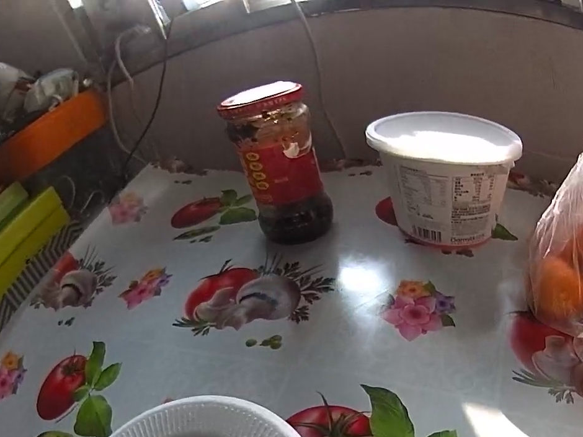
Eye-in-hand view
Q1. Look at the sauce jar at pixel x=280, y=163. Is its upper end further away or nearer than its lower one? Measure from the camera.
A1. Nearer

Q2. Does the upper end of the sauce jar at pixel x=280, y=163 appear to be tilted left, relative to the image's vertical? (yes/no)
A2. Yes

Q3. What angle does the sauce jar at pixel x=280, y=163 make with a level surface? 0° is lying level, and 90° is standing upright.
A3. 88°

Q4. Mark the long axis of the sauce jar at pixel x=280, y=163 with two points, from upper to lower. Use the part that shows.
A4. x=258, y=86 and x=300, y=243

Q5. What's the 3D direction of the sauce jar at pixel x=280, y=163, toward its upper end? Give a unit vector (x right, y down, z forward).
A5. (-0.21, -0.85, -0.48)

